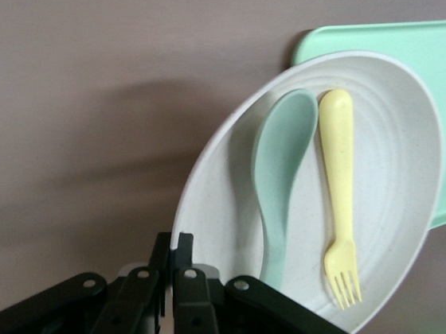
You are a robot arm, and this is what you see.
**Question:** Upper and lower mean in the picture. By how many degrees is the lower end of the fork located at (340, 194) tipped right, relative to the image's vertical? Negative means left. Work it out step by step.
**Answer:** Ends: lower (345, 309); upper (335, 89)
Result: 3

